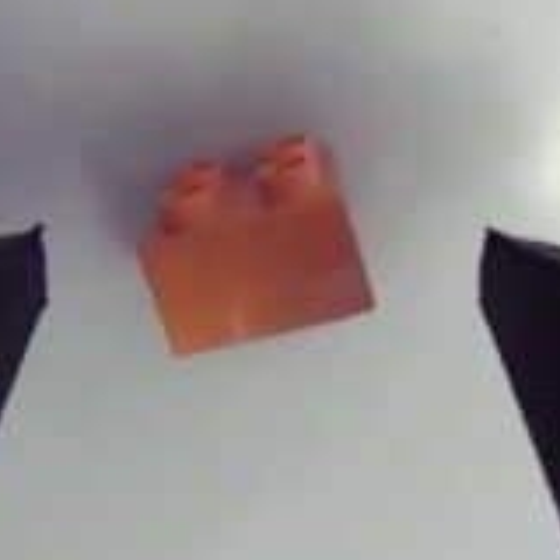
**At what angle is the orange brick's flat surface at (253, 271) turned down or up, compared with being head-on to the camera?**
down by 21°

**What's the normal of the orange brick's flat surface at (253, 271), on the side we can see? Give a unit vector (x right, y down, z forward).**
(-0.01, 0.37, -0.93)

